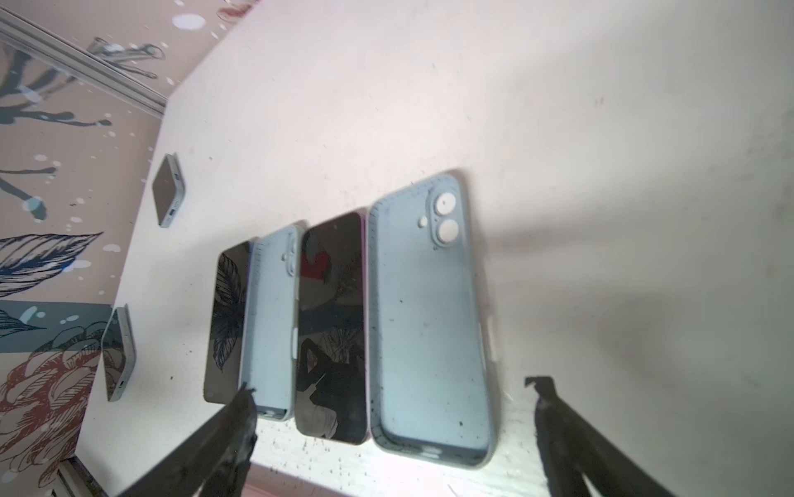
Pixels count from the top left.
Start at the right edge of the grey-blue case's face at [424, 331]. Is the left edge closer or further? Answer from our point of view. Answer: further
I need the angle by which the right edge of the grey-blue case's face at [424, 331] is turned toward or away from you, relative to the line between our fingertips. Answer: toward by 34°
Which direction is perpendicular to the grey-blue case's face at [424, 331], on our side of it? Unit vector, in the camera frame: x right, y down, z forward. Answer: x=-0.54, y=-0.22, z=-0.81
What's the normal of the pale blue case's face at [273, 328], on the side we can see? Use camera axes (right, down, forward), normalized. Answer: x=-0.54, y=-0.22, z=-0.81
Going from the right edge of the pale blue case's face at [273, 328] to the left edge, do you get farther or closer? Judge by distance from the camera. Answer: farther
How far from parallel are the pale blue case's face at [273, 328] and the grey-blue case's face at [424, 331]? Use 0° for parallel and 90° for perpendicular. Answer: 0°
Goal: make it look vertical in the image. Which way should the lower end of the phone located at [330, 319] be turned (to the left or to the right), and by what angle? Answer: 0°
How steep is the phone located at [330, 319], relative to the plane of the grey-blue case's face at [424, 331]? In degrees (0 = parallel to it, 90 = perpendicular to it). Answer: 2°
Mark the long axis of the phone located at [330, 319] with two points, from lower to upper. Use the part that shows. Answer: [330, 447] and [330, 211]
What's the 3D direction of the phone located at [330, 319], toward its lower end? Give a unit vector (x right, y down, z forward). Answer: x=0.07, y=0.96, z=-0.28
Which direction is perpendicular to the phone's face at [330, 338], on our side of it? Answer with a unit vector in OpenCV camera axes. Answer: x=-0.55, y=-0.20, z=-0.81
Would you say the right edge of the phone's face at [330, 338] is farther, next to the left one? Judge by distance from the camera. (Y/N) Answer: N
